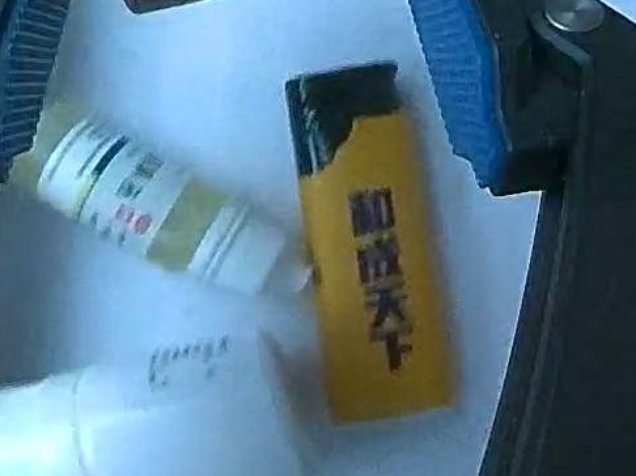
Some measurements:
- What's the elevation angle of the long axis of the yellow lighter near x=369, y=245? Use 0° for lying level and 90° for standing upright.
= 1°.
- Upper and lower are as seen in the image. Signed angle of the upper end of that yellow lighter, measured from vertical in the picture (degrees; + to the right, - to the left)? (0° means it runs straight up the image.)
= -6
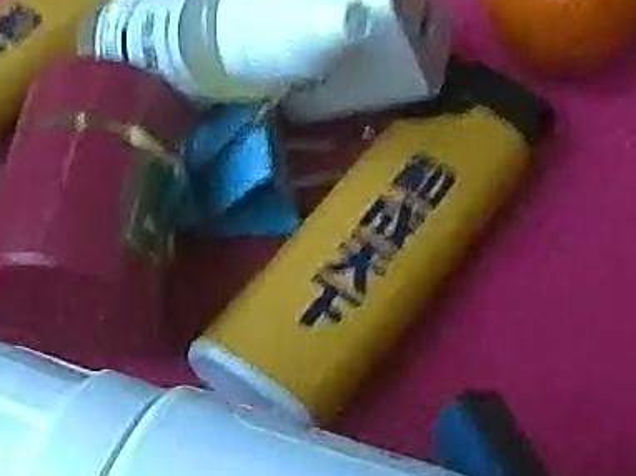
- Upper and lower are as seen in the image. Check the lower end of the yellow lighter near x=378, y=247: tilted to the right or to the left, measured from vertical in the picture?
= To the left.
